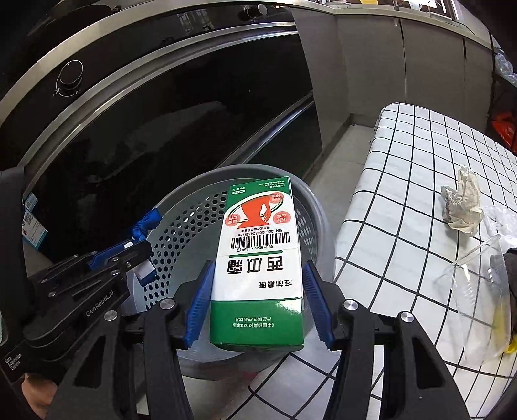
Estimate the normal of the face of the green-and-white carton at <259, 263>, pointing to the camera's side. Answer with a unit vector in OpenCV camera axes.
x=-0.20, y=-0.64, z=-0.74
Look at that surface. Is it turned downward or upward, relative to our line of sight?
Up.
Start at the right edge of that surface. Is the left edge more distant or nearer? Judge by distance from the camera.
More distant.
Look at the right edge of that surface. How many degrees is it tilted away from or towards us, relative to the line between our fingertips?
Towards by 12°.
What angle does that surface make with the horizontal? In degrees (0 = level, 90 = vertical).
4°.
